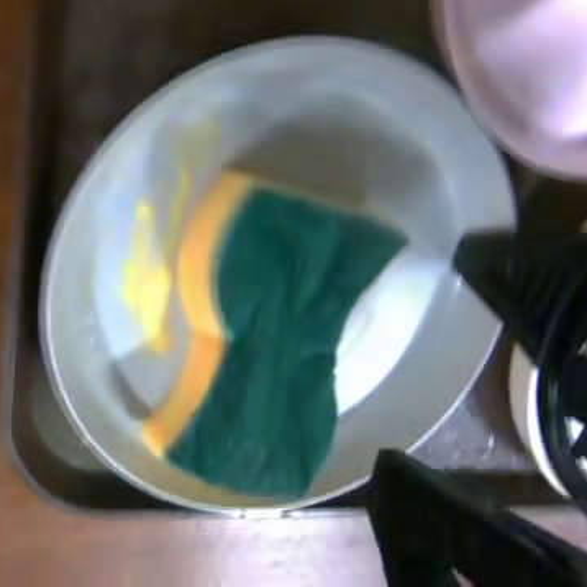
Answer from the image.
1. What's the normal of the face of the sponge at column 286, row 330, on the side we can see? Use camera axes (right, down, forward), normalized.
(0.40, 0.30, -0.87)
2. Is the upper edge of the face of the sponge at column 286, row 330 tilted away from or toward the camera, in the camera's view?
toward
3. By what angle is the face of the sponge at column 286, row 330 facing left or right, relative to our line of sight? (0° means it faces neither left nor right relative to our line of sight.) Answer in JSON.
{"direction": "right", "degrees": 25}
